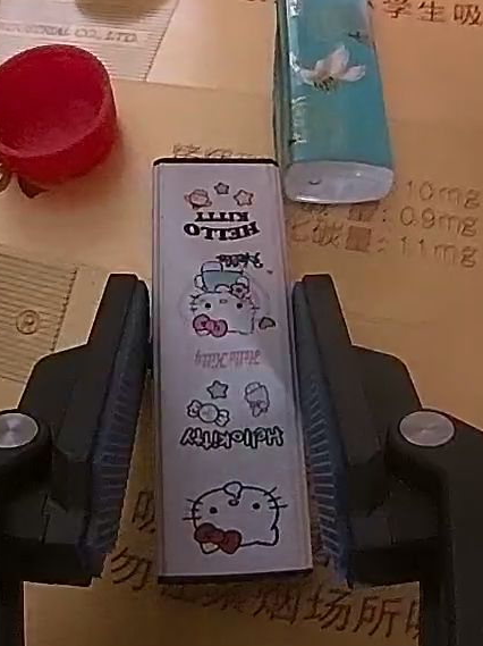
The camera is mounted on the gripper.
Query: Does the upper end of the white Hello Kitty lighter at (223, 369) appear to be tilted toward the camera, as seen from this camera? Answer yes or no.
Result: No
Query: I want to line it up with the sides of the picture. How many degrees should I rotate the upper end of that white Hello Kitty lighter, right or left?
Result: Turn it 2 degrees right
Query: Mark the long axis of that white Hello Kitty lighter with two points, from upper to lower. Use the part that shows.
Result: (216, 155) and (232, 581)
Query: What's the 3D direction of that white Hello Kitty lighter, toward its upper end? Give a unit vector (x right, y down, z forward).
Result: x=-0.05, y=-0.96, z=0.27
